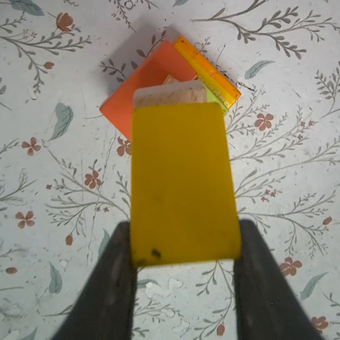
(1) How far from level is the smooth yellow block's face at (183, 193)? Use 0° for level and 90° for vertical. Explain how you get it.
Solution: Normal (right, down, forward): x=-0.07, y=-0.21, z=-0.98
Up: x=0.03, y=0.46, z=-0.89
Result: 40 degrees
